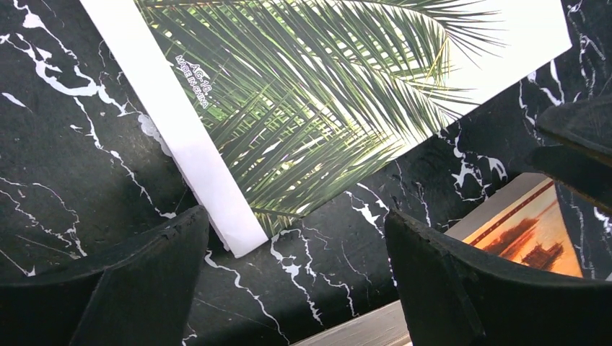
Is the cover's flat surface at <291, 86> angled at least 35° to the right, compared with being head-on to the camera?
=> no
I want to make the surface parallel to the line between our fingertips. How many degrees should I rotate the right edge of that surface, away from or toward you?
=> turn it toward me by 18°
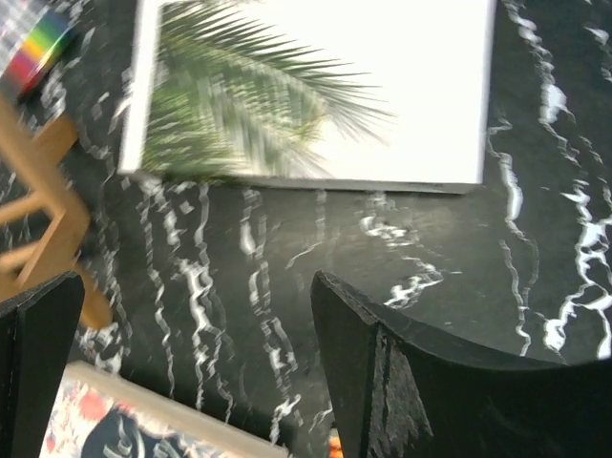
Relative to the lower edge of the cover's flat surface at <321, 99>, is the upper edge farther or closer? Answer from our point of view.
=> farther
